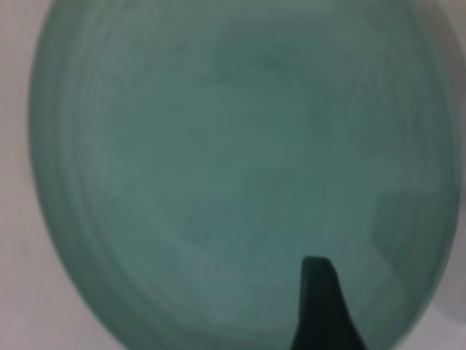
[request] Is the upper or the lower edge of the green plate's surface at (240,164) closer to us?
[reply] the upper edge
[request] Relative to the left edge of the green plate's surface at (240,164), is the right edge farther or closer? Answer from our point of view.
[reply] closer
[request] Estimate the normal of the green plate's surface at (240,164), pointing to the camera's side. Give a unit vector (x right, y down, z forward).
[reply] x=-0.51, y=0.16, z=-0.84
